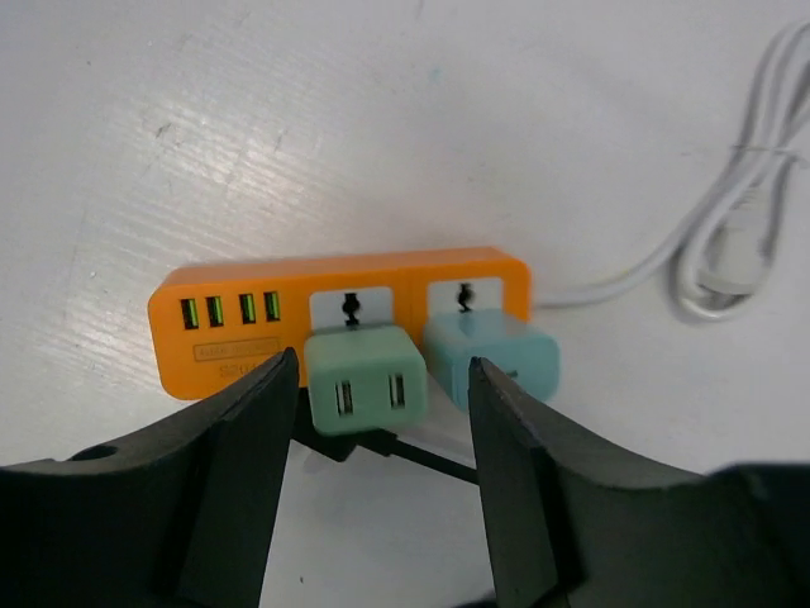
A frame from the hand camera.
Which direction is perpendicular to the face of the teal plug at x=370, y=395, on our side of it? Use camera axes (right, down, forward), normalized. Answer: [0.22, 0.09, -0.97]
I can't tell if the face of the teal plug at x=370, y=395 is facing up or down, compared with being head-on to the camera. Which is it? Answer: down
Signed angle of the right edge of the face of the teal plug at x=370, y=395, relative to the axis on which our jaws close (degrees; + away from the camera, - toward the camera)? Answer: 13
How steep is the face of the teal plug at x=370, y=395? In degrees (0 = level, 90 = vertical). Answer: 0°
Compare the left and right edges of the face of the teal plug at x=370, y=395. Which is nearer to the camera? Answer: left
